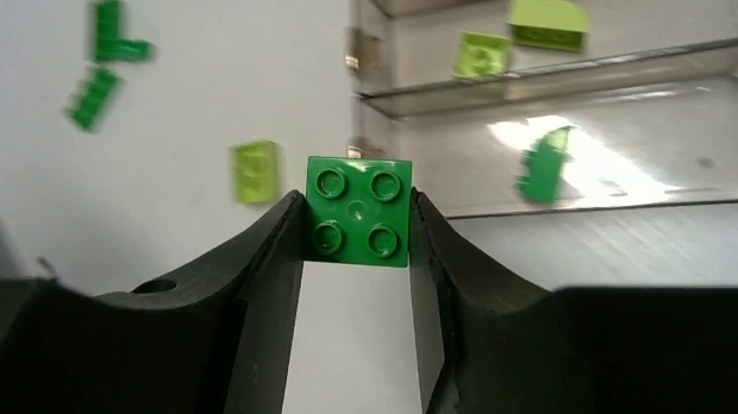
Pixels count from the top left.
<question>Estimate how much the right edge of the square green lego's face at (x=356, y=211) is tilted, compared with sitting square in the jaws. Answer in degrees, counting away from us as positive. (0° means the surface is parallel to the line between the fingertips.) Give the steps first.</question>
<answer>Normal (right, down, forward): (-0.13, 0.10, -0.99)
Line between the fingertips: (1.00, 0.01, -0.02)
Result: -6</answer>
